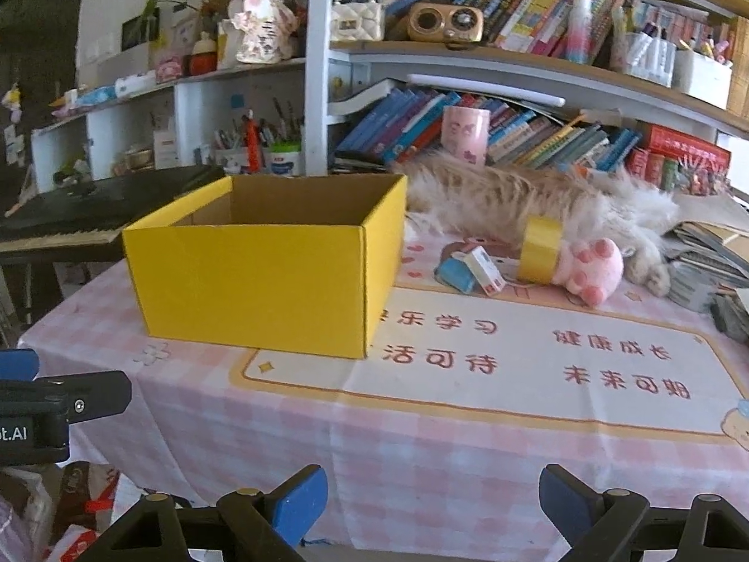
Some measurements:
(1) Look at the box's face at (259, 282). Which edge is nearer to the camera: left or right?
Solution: Right.
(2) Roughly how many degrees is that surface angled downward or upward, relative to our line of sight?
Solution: 29 degrees down.
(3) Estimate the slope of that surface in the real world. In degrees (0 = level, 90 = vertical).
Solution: 89 degrees.
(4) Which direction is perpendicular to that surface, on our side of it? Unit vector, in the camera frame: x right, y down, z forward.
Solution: (-0.20, 0.44, -0.88)
